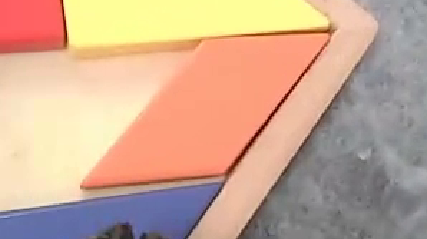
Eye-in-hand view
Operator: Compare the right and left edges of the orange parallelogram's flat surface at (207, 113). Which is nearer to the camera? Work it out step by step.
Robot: Normal (right, down, forward): [0.24, -0.20, -0.95]
Result: the left edge
